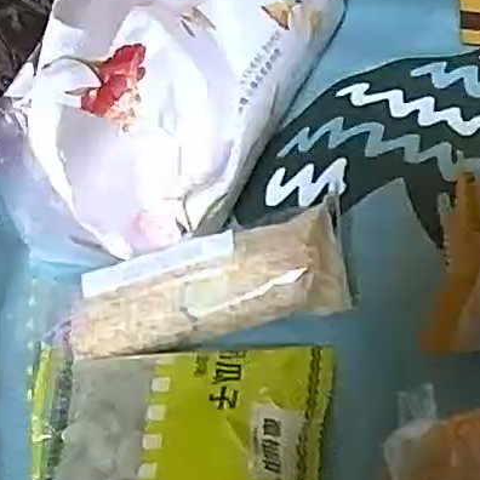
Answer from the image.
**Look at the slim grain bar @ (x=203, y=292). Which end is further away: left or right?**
Left.

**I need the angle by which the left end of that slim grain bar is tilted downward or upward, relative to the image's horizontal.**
Down by 16 degrees.

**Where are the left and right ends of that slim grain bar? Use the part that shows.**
(x=65, y=333) and (x=345, y=255)

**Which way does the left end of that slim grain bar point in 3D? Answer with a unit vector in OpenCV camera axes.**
x=-0.96, y=0.23, z=0.15

